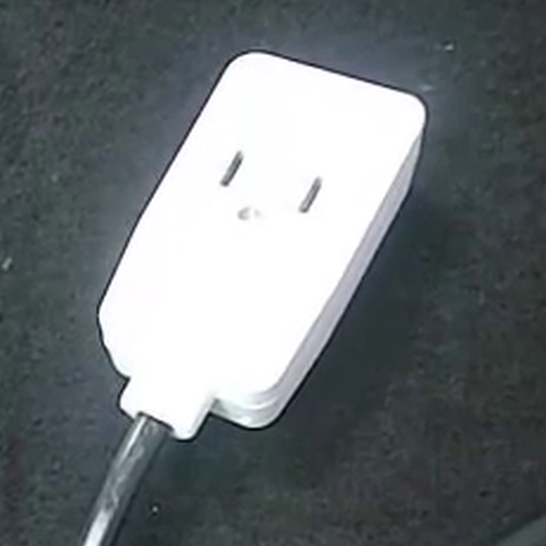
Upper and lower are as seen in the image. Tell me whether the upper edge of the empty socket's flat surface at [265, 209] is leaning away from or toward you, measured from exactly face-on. away from me
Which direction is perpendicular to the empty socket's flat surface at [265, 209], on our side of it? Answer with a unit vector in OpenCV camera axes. x=0.00, y=-0.42, z=-0.91
